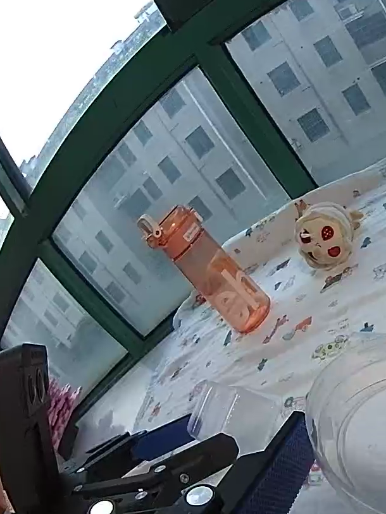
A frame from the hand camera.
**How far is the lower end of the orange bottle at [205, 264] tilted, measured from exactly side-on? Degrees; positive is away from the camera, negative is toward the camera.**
10

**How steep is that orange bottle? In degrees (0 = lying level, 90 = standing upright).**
88 deg

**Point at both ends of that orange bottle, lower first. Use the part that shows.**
[259, 324] and [154, 202]

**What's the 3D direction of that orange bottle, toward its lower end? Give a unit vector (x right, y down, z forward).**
[0.68, 0.72, 0.13]

